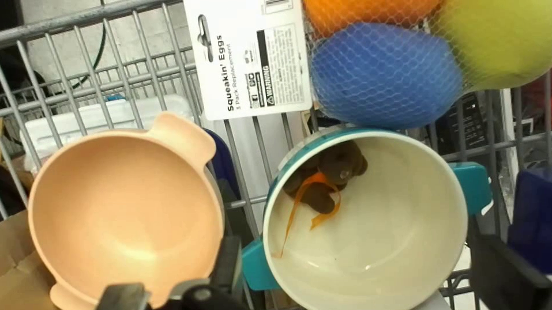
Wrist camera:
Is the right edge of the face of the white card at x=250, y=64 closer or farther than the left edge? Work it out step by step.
Normal (right, down, forward): [-0.36, 0.21, -0.91]
Result: closer
